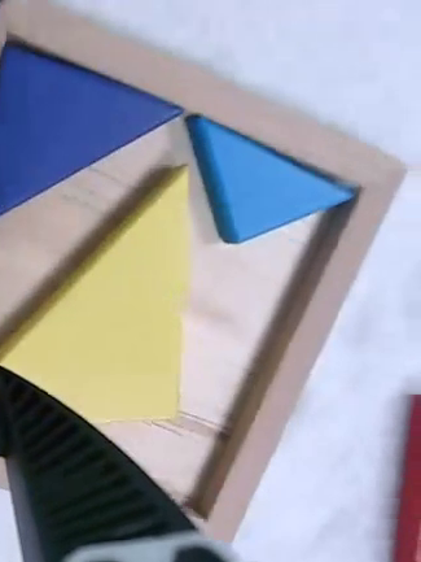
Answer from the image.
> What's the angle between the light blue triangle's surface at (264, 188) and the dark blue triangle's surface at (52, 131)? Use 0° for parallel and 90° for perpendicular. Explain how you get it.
Normal (right, down, forward): x=0.35, y=0.10, z=-0.93
Other normal: x=0.33, y=0.07, z=-0.94
Result: 2 deg
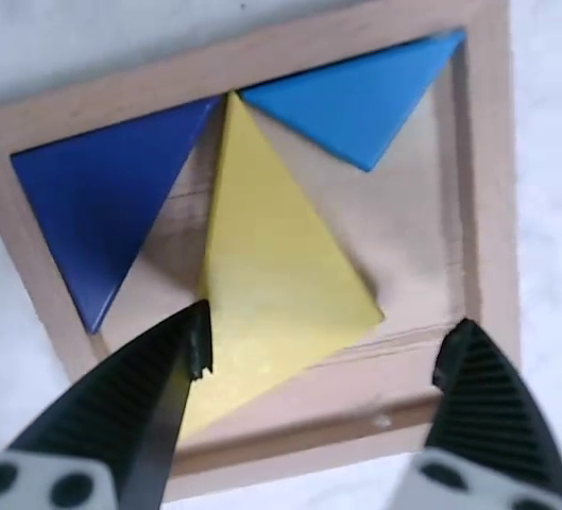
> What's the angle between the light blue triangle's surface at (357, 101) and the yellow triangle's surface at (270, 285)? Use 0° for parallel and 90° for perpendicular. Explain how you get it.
Normal (right, down, forward): x=0.07, y=0.33, z=-0.94
Other normal: x=0.12, y=0.38, z=-0.92
Result: 4 deg
